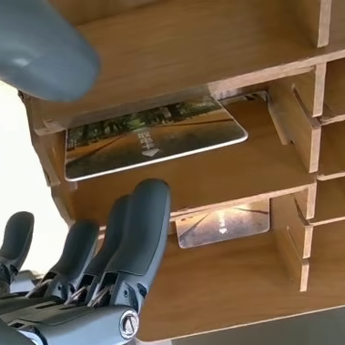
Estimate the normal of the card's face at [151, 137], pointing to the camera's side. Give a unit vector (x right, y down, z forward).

[-0.14, -0.84, -0.53]

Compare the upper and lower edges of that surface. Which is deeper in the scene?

Upper

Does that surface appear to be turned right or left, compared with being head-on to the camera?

Left

